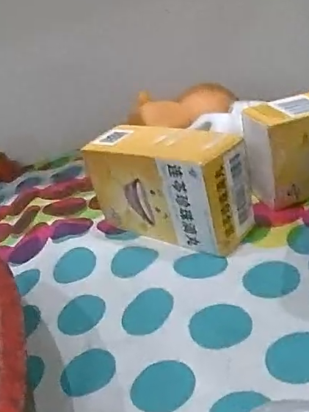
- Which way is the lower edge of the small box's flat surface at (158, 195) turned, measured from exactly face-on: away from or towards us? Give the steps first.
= Normal (right, down, forward): (-0.66, 0.52, -0.54)
Result: Away from us.
